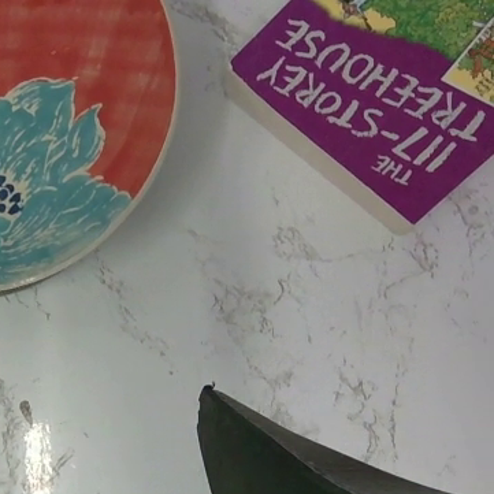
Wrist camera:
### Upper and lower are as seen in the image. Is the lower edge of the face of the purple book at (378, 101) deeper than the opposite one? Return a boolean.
False

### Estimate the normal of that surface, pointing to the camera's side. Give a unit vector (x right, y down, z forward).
x=0.04, y=-0.20, z=-0.98

